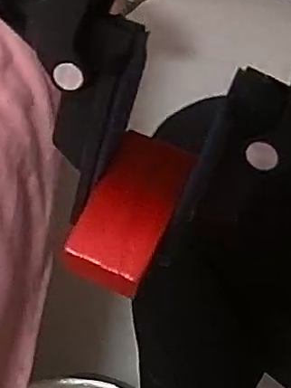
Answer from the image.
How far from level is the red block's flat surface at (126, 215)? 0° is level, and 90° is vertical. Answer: 18°
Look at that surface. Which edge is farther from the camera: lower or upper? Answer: Upper
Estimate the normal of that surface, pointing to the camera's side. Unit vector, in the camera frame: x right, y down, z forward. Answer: [0.09, -0.36, -0.93]
